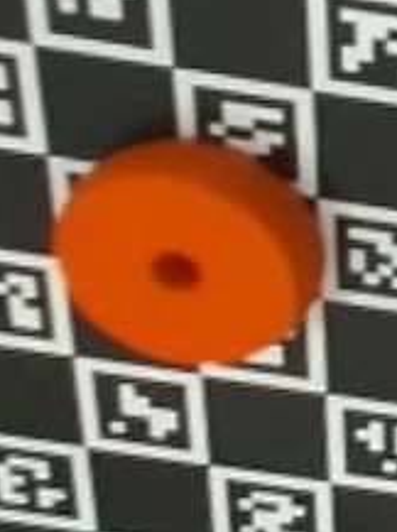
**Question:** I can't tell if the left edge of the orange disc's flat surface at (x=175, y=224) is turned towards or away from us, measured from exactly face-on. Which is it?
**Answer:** away

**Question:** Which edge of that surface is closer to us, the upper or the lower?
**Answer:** upper

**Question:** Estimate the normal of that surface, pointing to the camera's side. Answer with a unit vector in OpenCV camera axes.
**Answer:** (-0.42, 0.57, -0.71)

